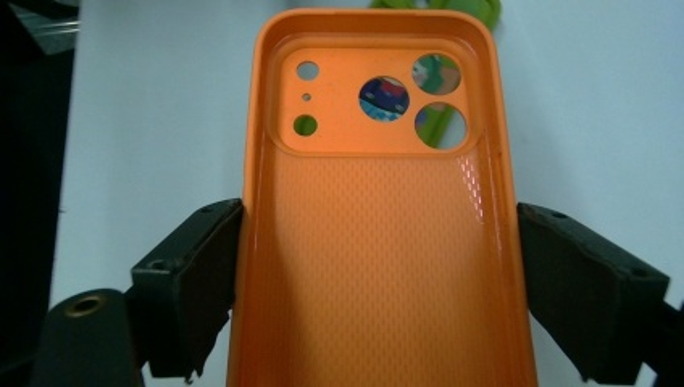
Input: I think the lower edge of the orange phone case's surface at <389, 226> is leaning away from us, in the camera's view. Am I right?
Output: Nope.
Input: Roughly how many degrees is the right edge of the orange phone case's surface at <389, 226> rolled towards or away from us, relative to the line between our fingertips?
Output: 1 degree towards.
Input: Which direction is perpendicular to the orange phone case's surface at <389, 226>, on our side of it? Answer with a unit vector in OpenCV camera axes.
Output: (-0.01, -0.26, -0.97)
